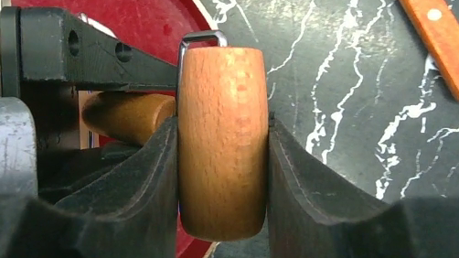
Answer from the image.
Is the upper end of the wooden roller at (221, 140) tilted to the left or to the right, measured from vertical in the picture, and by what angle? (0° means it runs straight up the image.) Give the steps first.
Ends: upper (220, 47); lower (223, 241)
Result: 1 degree left
